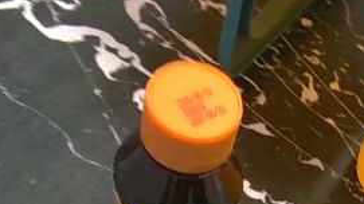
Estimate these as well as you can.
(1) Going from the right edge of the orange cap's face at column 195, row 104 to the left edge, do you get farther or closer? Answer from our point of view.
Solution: Closer
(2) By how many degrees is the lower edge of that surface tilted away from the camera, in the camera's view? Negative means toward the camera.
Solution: -40
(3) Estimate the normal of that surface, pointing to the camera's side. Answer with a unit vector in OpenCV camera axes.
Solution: (0.16, -0.63, -0.76)
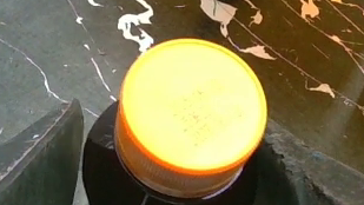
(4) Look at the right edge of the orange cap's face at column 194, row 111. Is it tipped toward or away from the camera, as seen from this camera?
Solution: Away from the camera
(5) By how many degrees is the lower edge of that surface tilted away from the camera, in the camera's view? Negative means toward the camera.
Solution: -24
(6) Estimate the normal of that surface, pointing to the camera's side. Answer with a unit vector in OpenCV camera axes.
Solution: (0.14, -0.41, -0.90)
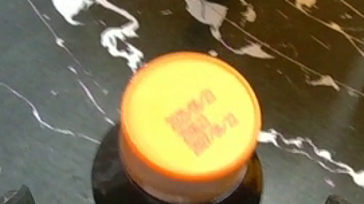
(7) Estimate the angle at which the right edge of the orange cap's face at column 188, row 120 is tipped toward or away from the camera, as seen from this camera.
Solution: 7° away from the camera
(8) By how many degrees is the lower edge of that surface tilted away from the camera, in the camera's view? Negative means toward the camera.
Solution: -25
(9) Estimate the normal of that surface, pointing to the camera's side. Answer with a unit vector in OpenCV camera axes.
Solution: (0.10, -0.45, -0.89)
